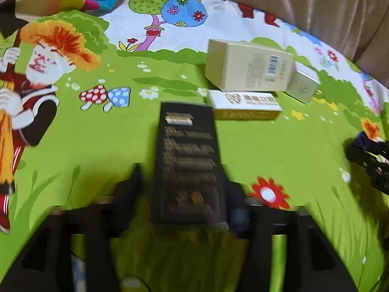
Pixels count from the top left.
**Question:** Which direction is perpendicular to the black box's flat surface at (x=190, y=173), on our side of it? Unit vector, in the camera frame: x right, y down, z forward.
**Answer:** (0.13, -0.50, -0.86)

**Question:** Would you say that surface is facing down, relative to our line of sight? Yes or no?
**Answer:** No

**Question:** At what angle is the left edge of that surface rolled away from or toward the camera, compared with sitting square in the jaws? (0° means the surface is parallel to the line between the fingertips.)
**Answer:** 2° toward

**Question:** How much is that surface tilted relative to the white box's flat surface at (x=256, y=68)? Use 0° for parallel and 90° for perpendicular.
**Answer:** 67°

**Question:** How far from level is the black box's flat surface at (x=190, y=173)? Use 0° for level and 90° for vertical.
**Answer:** 2°

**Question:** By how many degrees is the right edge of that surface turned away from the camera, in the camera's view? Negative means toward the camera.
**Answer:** 7

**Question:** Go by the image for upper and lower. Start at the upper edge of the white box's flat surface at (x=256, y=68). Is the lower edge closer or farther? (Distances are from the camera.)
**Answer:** Farther

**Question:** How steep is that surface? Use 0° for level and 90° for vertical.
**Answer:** 69°

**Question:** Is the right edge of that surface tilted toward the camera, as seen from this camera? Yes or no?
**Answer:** No

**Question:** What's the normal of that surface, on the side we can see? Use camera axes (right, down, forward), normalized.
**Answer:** (0.30, 0.59, -0.75)

